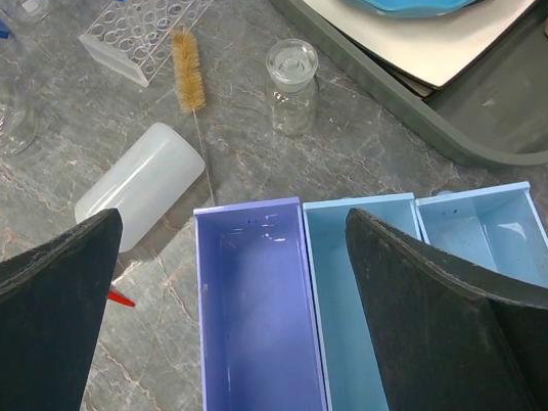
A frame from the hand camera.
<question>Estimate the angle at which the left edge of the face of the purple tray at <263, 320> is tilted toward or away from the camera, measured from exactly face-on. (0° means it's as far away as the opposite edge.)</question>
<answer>Away from the camera by 3 deg</answer>
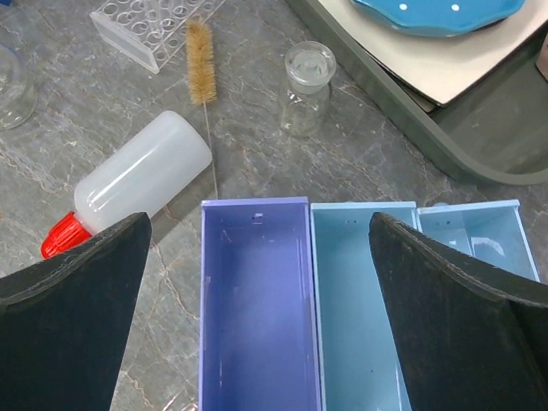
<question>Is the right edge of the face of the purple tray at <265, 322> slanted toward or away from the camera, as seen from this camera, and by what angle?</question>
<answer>Away from the camera by 1 deg</answer>
